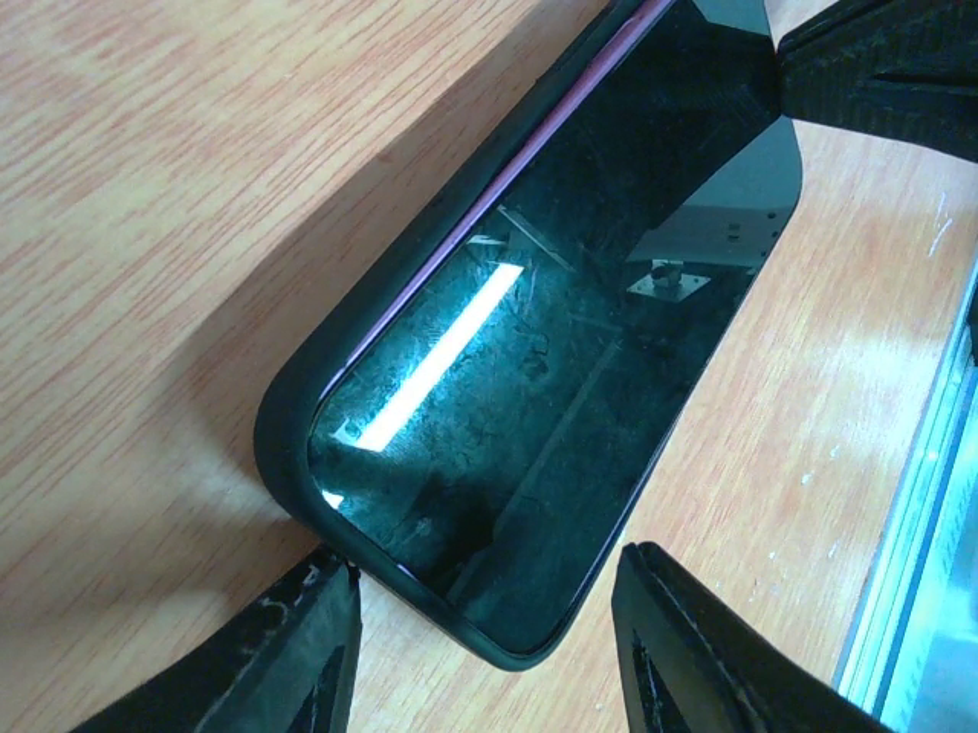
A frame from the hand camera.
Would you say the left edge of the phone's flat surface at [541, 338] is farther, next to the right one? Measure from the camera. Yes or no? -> no
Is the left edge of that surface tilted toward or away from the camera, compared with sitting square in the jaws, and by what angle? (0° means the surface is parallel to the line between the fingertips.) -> 40° toward
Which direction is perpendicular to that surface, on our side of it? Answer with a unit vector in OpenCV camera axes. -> (0.64, 0.07, -0.77)
